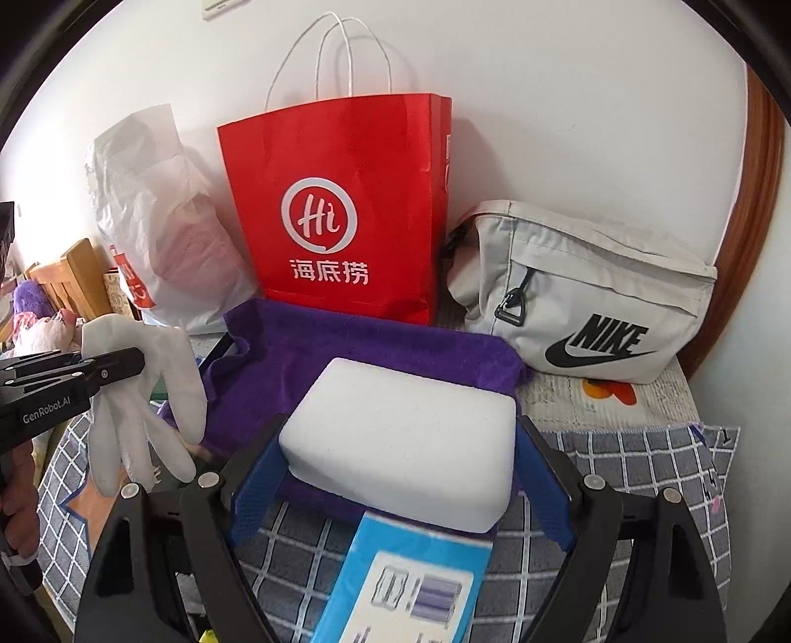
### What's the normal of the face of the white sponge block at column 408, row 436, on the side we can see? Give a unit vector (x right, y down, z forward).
[-0.01, -0.81, -0.58]

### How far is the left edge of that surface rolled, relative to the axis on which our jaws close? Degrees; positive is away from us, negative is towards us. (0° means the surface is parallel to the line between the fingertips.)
0

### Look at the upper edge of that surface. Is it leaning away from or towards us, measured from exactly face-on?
away from us

